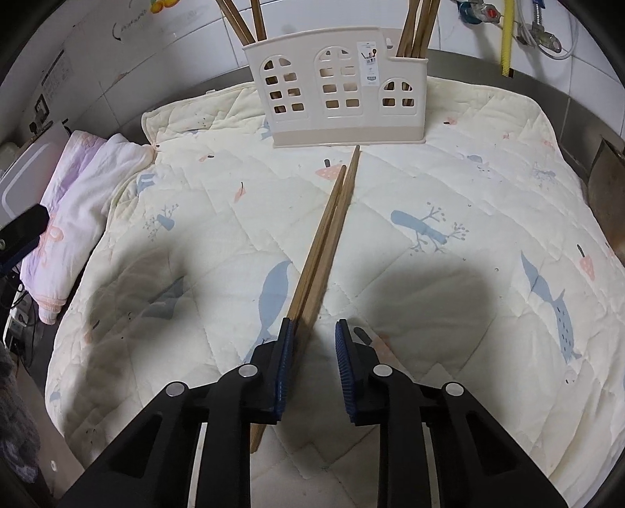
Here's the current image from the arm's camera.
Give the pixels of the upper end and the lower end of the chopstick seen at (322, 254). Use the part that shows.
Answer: (355, 144) and (287, 364)
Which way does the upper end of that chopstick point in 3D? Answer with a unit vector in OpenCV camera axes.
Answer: x=0.27, y=-0.79, z=0.55
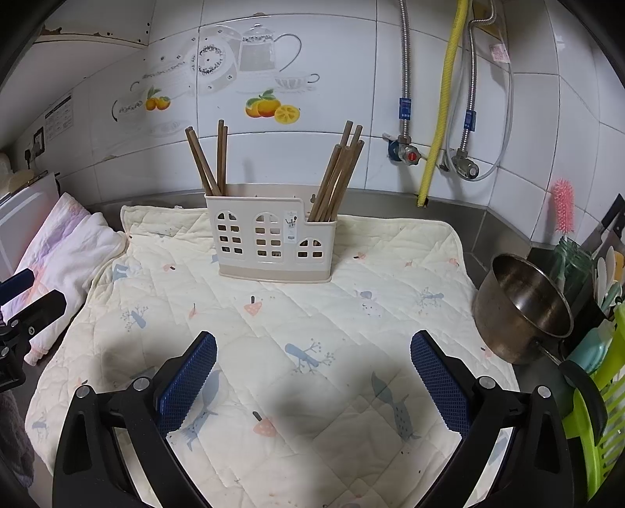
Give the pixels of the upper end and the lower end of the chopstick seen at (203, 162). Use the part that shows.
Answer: (188, 127) and (219, 196)
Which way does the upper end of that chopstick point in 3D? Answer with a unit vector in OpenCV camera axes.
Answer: x=-0.18, y=-0.68, z=-0.71
